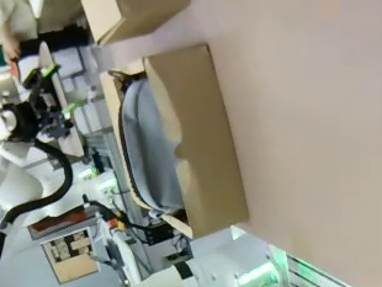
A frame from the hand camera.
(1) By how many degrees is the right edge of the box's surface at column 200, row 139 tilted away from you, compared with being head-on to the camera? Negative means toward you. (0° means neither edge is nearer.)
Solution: 25
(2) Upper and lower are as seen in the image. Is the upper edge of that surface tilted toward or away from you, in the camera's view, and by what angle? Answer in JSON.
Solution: {"direction": "toward", "degrees": 3}
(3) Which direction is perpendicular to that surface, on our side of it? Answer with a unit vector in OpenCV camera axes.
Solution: x=0.41, y=0.06, z=-0.91
